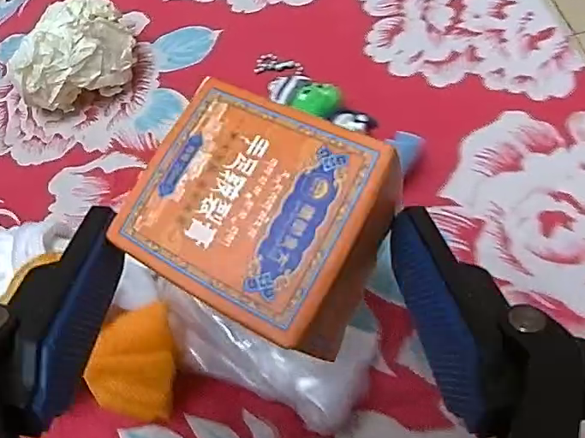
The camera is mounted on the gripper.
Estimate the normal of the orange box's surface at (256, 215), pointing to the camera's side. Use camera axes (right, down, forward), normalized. [-0.17, -0.28, -0.95]
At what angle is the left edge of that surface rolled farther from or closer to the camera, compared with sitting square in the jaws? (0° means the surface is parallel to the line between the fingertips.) Farther from the camera by 14°
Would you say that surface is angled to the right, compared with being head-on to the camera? Nope
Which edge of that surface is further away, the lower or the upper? The upper edge
